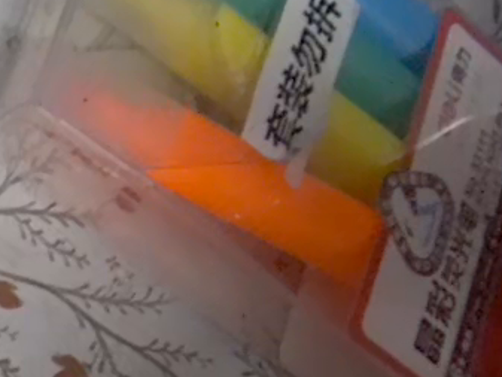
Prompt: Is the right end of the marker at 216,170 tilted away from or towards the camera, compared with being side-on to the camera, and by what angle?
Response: 33° away from the camera.

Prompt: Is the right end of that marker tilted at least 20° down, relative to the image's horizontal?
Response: Yes.

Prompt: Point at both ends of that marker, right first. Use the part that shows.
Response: 380,263 and 65,85

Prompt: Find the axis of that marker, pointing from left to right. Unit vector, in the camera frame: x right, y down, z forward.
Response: (0.69, 0.47, 0.55)

